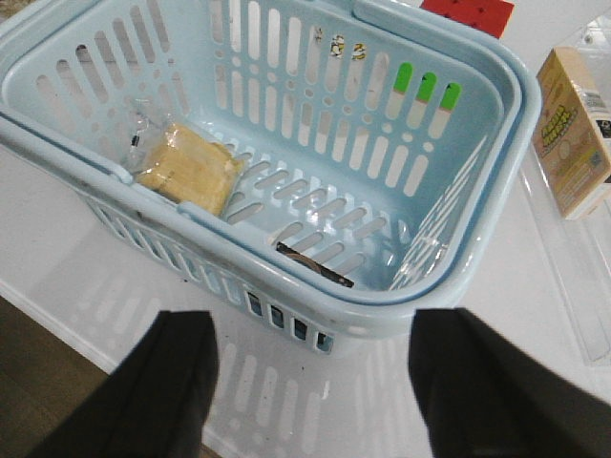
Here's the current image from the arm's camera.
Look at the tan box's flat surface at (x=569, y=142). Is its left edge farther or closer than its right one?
farther

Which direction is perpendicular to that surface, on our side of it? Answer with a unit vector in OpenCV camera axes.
[-1.00, 0.00, -0.09]

